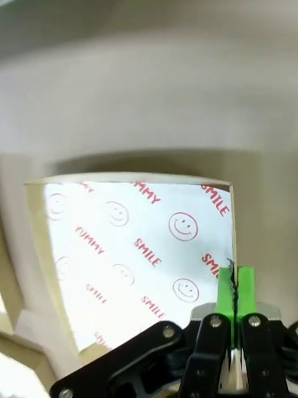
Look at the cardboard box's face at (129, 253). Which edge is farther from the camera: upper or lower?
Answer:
lower
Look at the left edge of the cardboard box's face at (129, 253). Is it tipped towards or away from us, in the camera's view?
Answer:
away
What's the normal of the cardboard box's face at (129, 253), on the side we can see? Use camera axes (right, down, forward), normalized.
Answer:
[-0.41, 0.28, -0.87]
